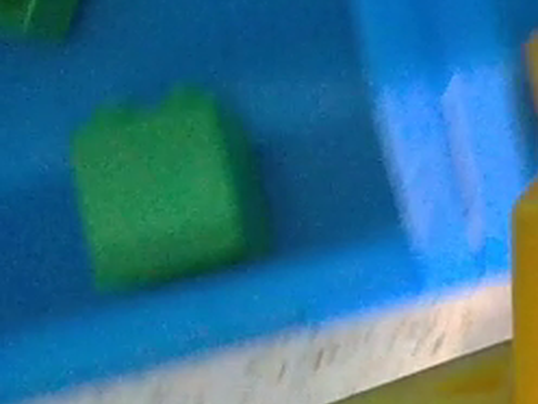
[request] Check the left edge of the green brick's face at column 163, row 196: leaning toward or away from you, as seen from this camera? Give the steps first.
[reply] Normal (right, down, forward): (-0.23, -0.06, -0.97)
Result: Away from me
